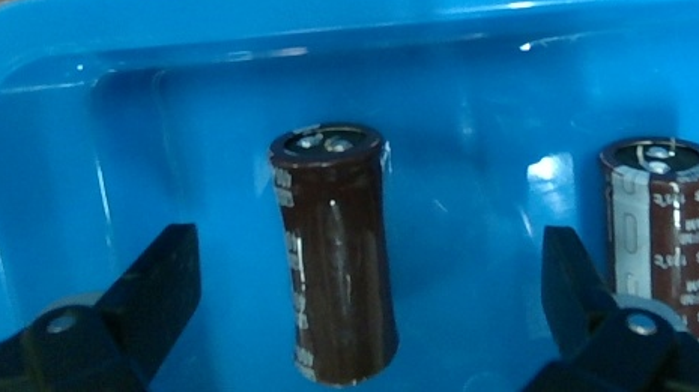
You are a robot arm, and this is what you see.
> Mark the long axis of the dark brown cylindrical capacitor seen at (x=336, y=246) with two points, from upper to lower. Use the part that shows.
(x=328, y=123) and (x=345, y=385)
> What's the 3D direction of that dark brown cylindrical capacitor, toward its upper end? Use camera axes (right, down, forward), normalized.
x=-0.07, y=-0.90, z=-0.42
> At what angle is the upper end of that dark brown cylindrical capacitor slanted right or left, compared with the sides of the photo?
Left by 4°
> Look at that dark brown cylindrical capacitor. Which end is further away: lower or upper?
Lower
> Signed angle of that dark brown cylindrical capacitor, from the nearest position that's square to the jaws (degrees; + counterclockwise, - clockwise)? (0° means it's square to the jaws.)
1
